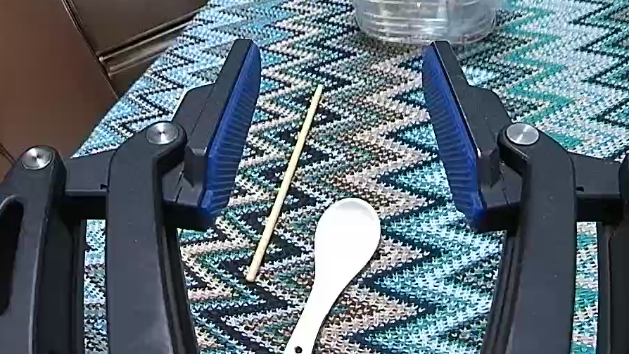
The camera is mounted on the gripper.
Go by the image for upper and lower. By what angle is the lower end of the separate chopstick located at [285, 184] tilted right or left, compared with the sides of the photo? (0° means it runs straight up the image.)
left by 20°
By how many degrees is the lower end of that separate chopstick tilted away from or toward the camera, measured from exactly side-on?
toward by 28°
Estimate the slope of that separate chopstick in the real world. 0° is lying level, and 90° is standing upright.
0°
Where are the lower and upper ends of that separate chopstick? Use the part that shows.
[249, 282] and [321, 83]
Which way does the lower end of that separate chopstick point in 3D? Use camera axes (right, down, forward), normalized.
[-0.26, 0.84, -0.48]
